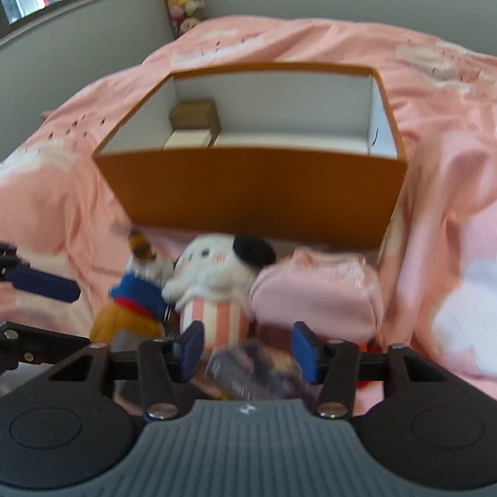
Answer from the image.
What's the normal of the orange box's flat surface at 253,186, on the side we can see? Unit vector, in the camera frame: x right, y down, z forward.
(-0.22, 0.82, -0.53)
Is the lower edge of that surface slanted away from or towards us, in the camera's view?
away
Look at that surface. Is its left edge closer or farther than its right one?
farther
